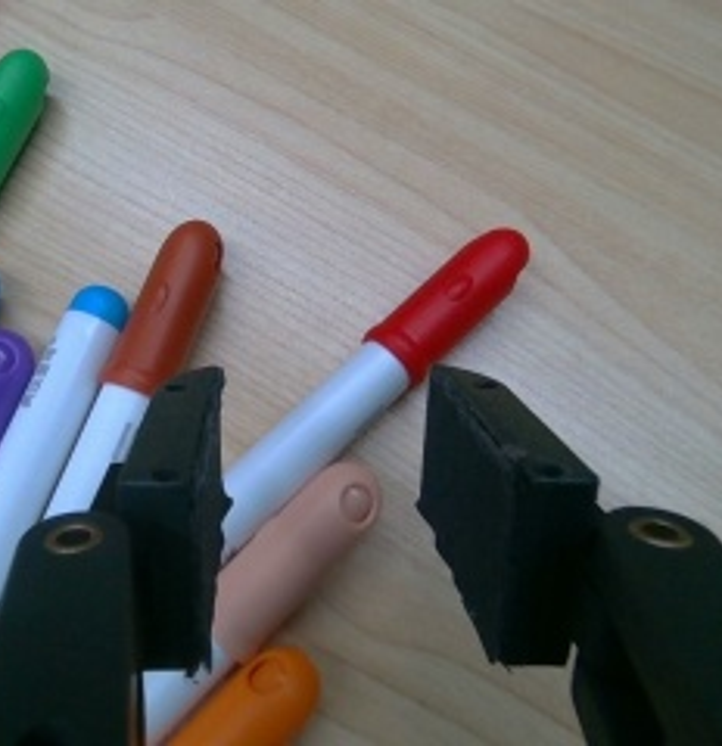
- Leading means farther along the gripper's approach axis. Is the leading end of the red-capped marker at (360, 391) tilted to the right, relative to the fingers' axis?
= yep
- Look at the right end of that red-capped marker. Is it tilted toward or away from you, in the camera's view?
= away
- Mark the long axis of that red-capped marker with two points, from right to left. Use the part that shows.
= (523, 239) and (205, 535)
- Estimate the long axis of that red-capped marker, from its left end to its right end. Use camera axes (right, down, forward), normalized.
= [0.70, -0.65, 0.28]
